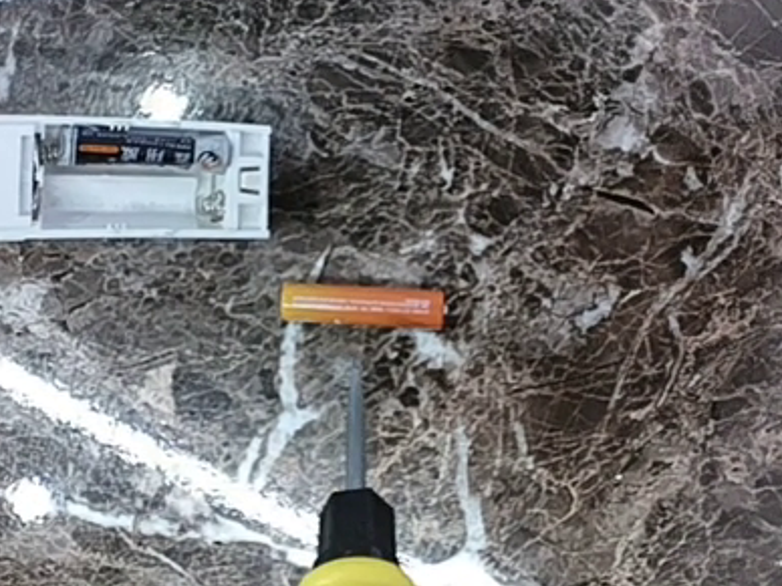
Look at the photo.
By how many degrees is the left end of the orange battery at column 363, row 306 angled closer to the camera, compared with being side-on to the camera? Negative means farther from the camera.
-7
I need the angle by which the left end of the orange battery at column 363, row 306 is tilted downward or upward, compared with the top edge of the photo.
4 deg up
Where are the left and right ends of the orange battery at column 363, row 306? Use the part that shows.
column 282, row 300 and column 444, row 312
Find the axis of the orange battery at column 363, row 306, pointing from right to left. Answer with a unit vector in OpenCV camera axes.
x=-0.99, y=-0.07, z=0.09
